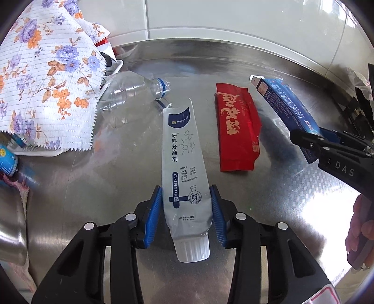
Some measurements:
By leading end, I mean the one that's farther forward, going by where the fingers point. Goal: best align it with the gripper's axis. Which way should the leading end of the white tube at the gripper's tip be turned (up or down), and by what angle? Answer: Turn it 40° down
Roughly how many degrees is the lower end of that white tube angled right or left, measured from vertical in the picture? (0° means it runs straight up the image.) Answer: 6° right
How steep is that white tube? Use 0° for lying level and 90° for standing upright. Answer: 4°
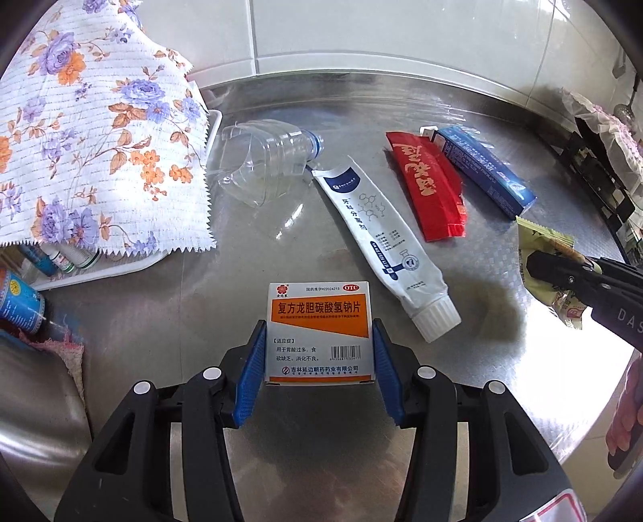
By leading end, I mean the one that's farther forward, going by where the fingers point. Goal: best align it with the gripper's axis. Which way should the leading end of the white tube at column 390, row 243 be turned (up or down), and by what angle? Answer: Turn it 37° down
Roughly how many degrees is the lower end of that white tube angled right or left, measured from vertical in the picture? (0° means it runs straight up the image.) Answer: 34° right
